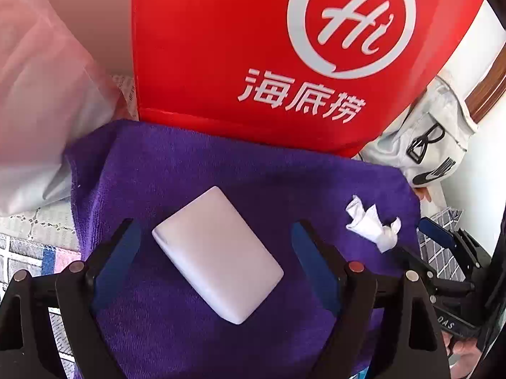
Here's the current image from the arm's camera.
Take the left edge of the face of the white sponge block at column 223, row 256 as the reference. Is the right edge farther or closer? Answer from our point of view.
farther

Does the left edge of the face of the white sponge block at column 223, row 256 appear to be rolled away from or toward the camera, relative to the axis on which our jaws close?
toward the camera

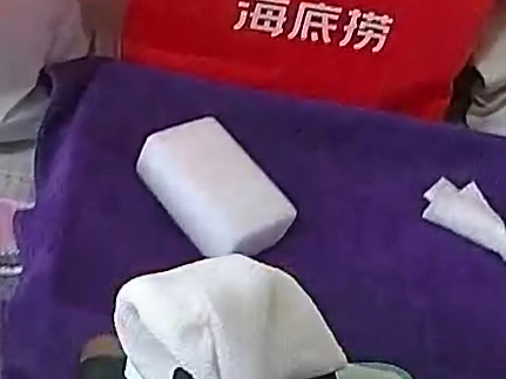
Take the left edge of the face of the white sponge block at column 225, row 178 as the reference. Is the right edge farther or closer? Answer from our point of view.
farther

